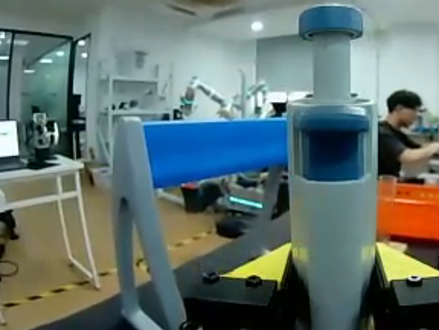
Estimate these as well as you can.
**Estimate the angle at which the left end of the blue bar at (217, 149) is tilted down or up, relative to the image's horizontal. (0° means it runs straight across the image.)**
7 deg down.

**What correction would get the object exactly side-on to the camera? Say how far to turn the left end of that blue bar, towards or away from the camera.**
Turn it 43 deg away from the camera.

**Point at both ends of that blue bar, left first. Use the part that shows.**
(147, 158) and (288, 139)

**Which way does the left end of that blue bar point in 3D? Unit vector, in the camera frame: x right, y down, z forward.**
[-0.75, 0.14, -0.65]

